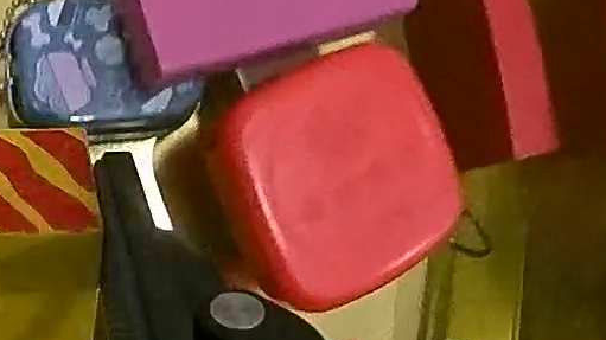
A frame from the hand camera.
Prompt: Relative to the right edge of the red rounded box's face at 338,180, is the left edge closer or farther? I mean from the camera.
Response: closer

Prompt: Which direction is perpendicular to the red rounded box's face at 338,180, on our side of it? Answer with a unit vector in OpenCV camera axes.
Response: x=0.35, y=-0.16, z=-0.92

